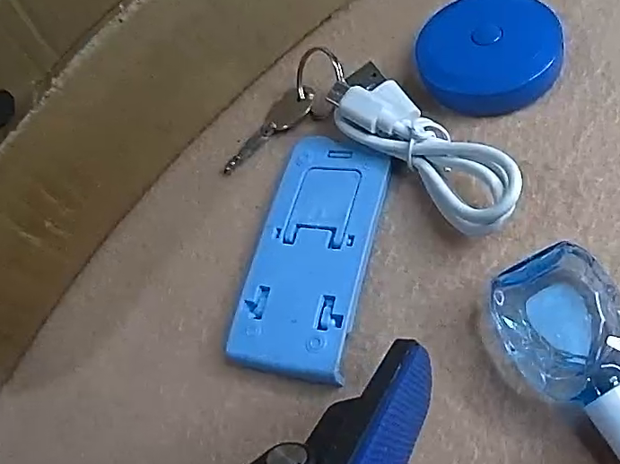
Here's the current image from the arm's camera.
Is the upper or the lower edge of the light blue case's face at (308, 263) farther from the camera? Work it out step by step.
Normal (right, down, forward): (-0.39, -0.48, -0.79)
Result: the upper edge
